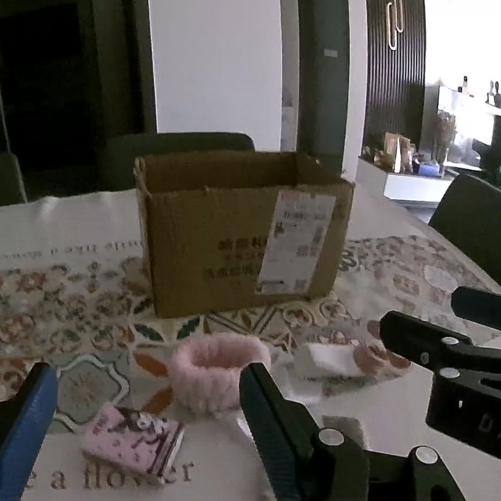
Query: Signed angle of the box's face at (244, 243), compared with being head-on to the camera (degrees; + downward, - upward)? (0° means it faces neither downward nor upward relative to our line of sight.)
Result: 31
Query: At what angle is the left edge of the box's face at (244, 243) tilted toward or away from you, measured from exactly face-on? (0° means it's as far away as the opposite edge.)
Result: toward by 22°
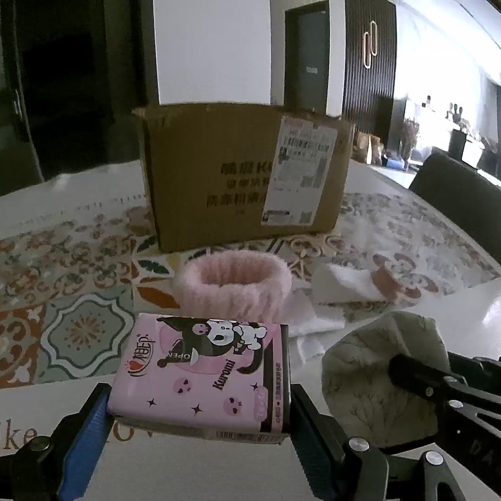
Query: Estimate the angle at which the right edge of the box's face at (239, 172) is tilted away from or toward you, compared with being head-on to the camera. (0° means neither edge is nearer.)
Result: away by 22°
